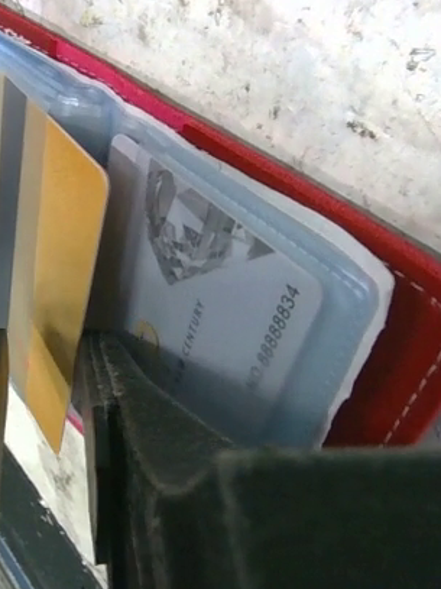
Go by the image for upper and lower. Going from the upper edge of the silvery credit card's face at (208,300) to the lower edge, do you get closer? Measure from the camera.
no

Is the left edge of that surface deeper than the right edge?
yes

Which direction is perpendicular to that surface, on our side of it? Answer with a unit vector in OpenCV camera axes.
(-0.69, 0.25, -0.68)

